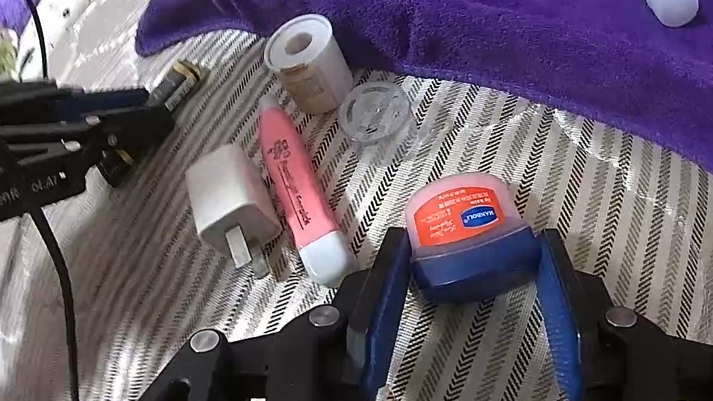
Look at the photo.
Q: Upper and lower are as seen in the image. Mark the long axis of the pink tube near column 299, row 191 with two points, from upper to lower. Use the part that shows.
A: column 265, row 96 and column 341, row 283
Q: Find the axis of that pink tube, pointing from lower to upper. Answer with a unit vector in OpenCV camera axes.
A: [-0.40, -0.76, 0.51]
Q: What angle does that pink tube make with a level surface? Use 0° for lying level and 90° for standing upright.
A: 1 degree
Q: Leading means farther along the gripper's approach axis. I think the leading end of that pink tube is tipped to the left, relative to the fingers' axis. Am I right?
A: Yes
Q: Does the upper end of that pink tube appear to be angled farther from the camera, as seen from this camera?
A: Yes
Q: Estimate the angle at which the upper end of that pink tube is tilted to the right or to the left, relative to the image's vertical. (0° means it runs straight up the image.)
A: 22 degrees to the left
